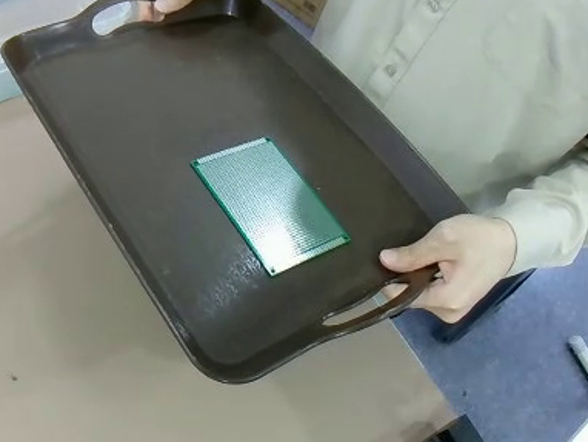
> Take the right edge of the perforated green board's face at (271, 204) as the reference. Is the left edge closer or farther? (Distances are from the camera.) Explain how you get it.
Normal (right, down, forward): x=0.27, y=-0.58, z=-0.77
Result: Closer
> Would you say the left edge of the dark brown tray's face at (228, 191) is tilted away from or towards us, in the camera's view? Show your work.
Normal (right, down, forward): x=0.28, y=-0.57, z=-0.77
Result: Towards
